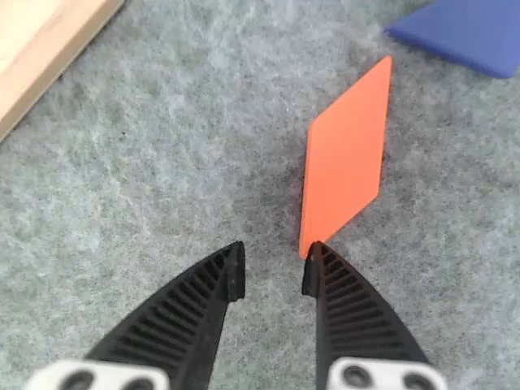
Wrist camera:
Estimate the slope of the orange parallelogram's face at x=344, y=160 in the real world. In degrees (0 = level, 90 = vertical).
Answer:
2°.
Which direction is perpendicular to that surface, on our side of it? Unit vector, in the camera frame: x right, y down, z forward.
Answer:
(0.03, 0.15, -0.99)
